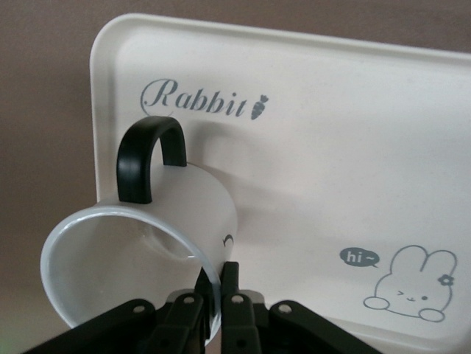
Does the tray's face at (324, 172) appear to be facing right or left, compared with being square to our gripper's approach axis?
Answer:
Left.
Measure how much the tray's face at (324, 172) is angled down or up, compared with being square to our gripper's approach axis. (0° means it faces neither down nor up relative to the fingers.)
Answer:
Down by 15°.
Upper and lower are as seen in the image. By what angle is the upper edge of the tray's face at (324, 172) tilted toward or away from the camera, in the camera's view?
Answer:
Toward by 18°.
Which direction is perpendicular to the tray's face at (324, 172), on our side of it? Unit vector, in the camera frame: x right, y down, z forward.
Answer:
[-0.17, 0.33, -0.93]
